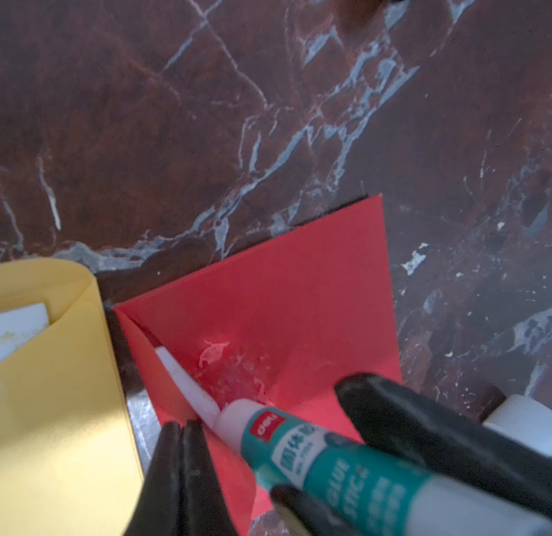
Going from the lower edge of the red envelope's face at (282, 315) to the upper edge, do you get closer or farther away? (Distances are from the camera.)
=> Closer
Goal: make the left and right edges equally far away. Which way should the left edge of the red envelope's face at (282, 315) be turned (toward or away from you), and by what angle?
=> Turn it 34 degrees away from me
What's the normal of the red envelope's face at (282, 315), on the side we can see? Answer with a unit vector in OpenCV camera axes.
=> (0.52, 0.17, -0.84)
